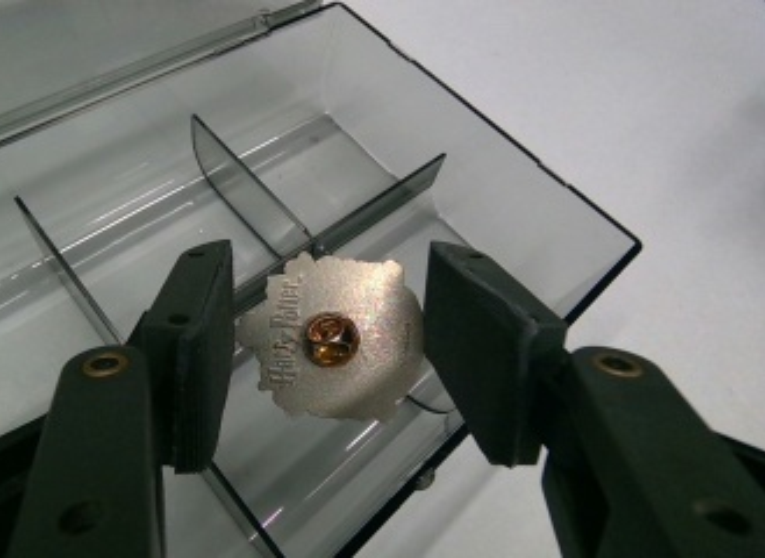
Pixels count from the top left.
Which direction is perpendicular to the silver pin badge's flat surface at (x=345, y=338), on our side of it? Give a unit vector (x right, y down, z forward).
x=0.17, y=0.00, z=-0.99
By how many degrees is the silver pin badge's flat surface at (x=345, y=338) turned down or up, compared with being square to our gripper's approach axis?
17 deg up.
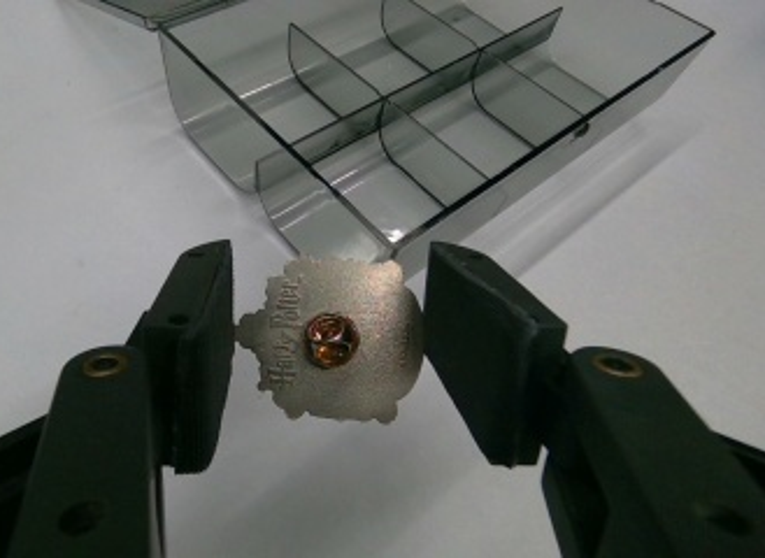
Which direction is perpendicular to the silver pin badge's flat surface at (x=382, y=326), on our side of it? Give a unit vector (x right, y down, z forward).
x=0.12, y=-0.09, z=-0.99
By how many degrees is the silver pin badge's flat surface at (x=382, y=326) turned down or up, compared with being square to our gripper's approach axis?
23 deg up.
